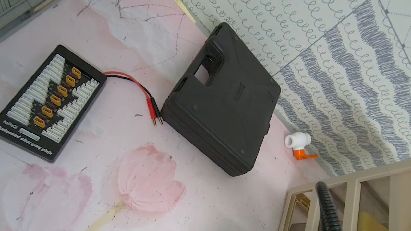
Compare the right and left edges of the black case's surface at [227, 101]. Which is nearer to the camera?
left
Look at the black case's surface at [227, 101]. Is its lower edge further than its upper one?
no
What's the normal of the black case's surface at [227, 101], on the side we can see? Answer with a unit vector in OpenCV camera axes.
(0.50, -0.42, -0.76)
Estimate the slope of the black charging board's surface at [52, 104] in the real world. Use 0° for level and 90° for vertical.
0°
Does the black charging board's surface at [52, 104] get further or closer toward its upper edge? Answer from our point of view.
further
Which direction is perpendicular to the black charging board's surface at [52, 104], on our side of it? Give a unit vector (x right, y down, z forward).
(0.51, -0.42, -0.75)
